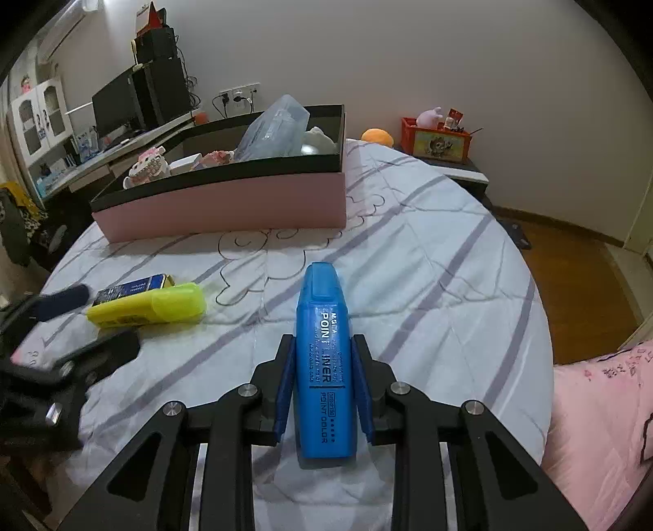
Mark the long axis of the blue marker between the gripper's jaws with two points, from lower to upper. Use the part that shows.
(328,458) and (319,262)

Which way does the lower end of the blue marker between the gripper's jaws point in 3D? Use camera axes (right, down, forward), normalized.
(0.05, 0.77, -0.64)

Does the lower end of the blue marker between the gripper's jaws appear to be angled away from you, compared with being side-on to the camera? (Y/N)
N

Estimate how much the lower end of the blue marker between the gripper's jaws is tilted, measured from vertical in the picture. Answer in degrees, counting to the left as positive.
-3

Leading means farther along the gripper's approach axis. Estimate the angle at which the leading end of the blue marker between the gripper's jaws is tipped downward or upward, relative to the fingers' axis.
39° upward.

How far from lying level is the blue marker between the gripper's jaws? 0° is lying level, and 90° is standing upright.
6°.

